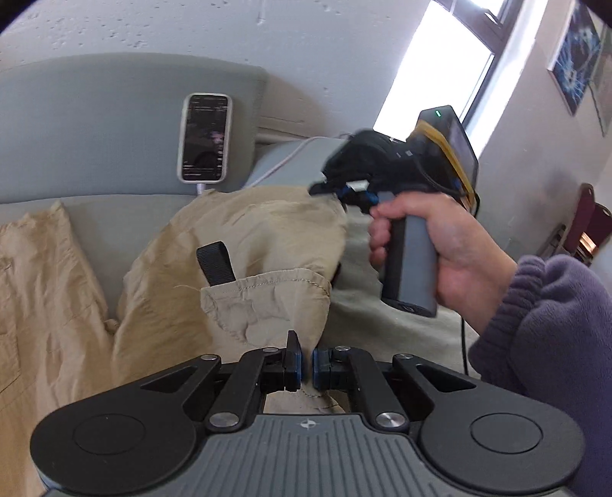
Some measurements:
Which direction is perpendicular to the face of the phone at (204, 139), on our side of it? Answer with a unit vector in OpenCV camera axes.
(0.36, 0.18, -0.91)
